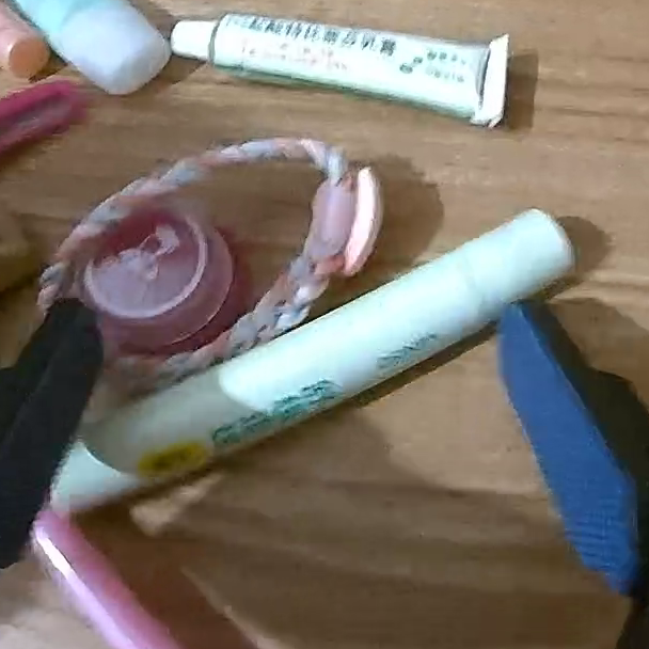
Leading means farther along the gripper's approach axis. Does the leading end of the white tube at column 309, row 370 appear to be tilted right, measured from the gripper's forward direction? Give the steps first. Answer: Ends: right column 564, row 233; left column 43, row 483
Axis, left to right (right, down, forward): x=0.89, y=-0.44, z=0.11
Fingers: x=-0.04, y=-0.50, z=0.86
Result: yes
